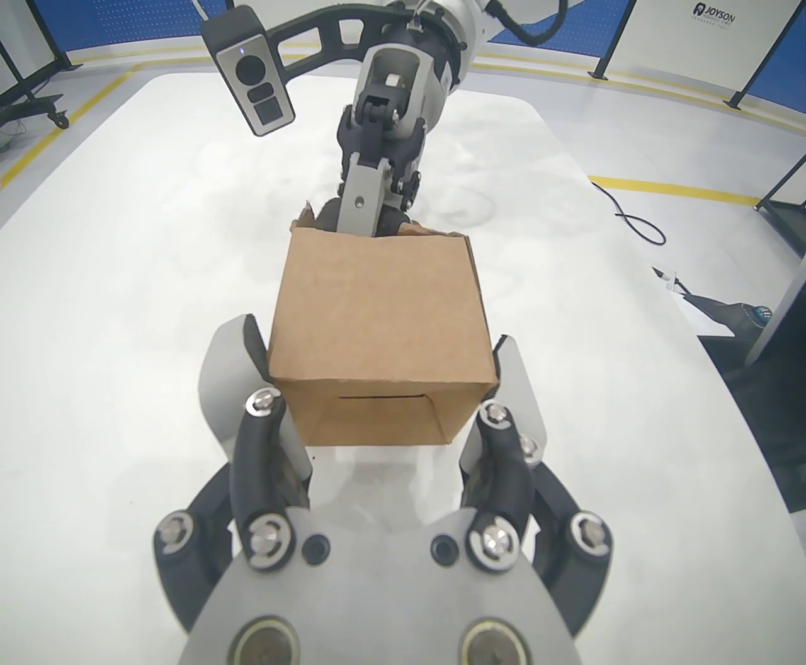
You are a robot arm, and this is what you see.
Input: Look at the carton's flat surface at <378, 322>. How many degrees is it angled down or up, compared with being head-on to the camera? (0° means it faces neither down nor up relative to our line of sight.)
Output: up by 40°
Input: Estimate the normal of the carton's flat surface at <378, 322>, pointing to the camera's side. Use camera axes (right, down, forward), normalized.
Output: x=0.10, y=-0.62, z=-0.78
